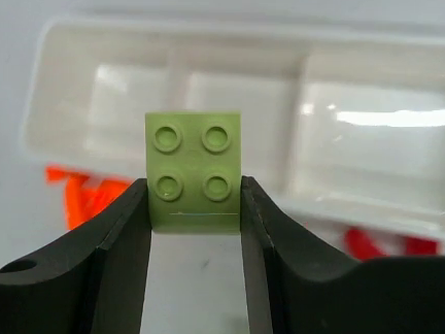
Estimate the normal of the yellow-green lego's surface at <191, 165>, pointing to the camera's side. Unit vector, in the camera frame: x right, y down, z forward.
x=0.00, y=0.15, z=-0.99
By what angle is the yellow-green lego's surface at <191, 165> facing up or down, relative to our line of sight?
9° down
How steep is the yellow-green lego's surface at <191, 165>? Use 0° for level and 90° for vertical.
19°
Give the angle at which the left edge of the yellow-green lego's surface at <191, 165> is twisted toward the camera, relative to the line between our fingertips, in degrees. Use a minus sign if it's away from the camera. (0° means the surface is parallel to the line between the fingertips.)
-1
